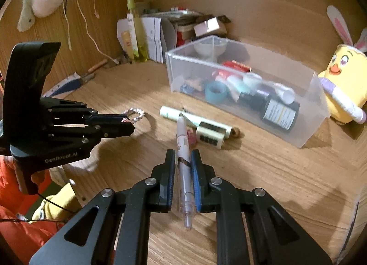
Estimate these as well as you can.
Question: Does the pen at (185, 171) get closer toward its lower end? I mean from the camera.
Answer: Yes.

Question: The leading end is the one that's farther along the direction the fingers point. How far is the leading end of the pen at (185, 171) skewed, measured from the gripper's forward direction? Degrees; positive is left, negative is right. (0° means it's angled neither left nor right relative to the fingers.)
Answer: 2

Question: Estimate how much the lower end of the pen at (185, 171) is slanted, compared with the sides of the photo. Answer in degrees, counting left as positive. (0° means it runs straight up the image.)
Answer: -4

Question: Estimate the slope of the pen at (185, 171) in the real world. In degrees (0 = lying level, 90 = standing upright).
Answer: 6°.

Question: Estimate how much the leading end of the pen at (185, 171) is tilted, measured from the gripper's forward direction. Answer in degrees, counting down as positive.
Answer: -24

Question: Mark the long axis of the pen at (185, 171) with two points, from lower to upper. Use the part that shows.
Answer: (189, 229) and (181, 113)

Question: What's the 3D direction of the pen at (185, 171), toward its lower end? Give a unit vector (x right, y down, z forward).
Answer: (0.05, 0.69, -0.72)

